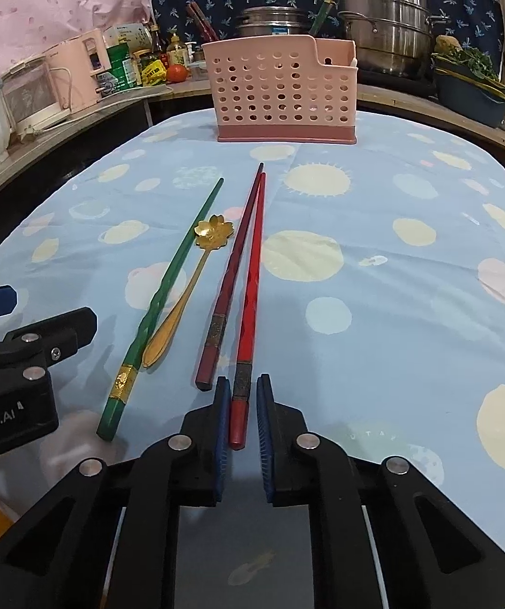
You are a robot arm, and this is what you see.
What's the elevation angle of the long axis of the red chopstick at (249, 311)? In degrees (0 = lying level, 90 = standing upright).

1°.

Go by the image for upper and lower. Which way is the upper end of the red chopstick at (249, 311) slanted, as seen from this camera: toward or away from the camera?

Away.

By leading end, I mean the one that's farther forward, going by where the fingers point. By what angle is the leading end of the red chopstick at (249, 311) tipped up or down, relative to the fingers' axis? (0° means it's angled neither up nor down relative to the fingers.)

37° up.

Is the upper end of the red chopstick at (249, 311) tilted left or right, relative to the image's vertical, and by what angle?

6° right.

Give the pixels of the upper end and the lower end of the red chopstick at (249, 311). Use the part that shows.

(263, 172) and (235, 449)

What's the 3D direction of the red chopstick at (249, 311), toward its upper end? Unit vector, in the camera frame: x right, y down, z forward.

(0.07, -0.76, 0.64)

